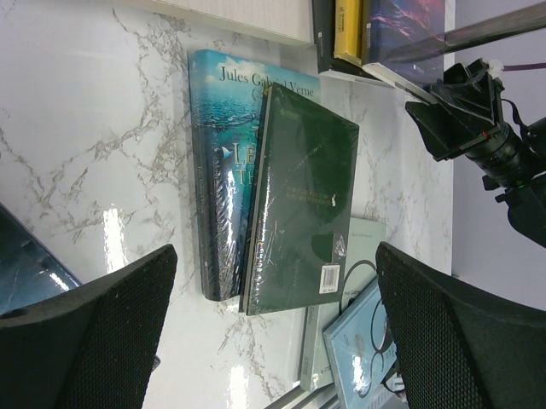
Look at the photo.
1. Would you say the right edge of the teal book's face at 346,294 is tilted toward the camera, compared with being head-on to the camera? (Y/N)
N
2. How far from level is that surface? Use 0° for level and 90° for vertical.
2°
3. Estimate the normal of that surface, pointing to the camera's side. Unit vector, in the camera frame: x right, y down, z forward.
[0.68, 0.02, -0.74]
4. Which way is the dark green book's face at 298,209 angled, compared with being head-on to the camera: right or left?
right
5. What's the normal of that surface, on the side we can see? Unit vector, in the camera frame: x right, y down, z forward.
[0.69, 0.05, -0.72]
